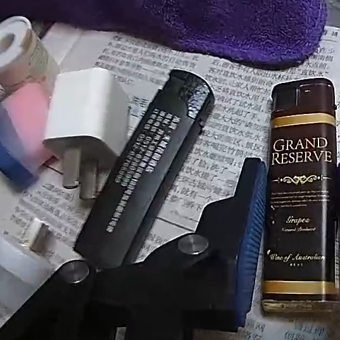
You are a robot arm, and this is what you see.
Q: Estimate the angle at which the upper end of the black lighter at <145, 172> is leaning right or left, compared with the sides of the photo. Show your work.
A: Ends: upper <197, 75>; lower <99, 270>
Result: Right by 27°
